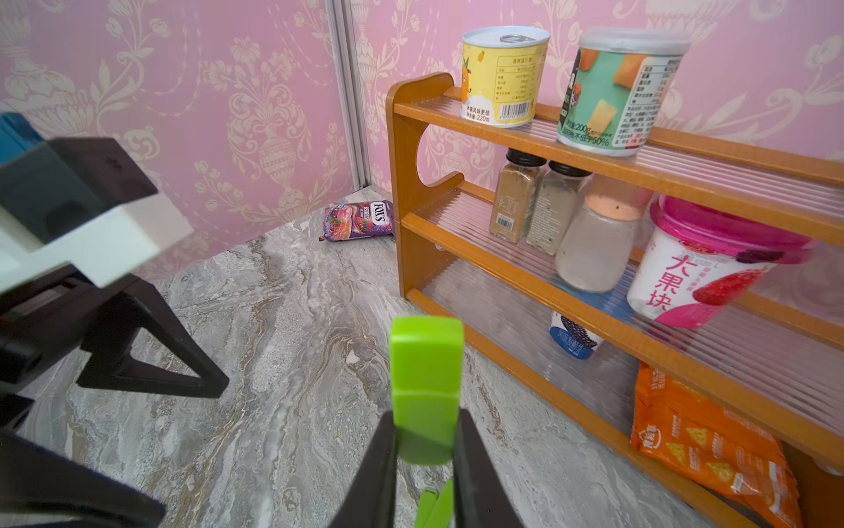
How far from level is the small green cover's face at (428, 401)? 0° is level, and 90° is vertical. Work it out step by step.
Normal (right, down, forward): [-0.08, 0.46, -0.88]
Up: [0.00, -0.75, -0.66]
Result: 76°
